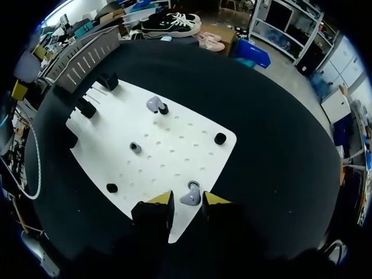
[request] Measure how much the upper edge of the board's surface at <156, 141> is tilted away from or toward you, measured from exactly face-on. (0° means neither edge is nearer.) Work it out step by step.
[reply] Normal (right, down, forward): x=-0.03, y=-0.33, z=-0.95
Result: 19° away.
